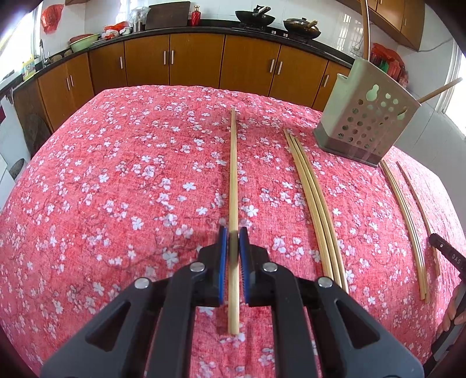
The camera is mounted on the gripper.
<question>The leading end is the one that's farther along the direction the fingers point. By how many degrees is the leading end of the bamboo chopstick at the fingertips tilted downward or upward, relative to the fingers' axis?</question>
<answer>upward by 35°</answer>
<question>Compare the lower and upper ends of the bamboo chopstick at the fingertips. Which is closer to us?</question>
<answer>the lower end</answer>
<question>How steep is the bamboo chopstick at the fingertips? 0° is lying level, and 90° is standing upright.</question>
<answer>2°</answer>
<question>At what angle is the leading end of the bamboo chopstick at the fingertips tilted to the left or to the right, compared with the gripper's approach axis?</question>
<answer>0°</answer>
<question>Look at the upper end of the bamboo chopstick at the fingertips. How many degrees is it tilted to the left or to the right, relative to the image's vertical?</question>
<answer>0°</answer>
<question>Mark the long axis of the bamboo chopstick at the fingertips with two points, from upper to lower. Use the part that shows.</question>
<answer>(x=233, y=108) and (x=233, y=334)</answer>
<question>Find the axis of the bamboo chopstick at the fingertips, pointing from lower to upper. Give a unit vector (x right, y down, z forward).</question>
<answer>[0.00, -0.76, 0.65]</answer>
